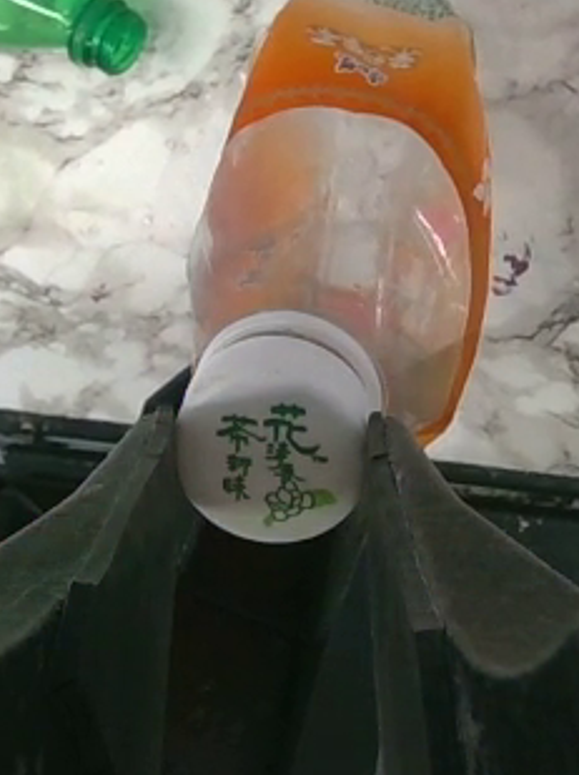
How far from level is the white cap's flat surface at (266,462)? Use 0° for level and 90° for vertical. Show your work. Normal (right, down, forward): x=-0.04, y=0.52, z=-0.85
Up: x=-0.51, y=0.48, z=-0.71
Result: 28°
